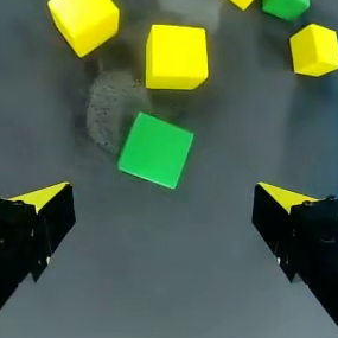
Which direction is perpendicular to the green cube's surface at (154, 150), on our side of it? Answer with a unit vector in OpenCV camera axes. [0.18, 0.04, -0.98]
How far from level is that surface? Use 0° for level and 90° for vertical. 2°
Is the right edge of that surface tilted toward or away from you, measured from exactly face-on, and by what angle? 7° away from me
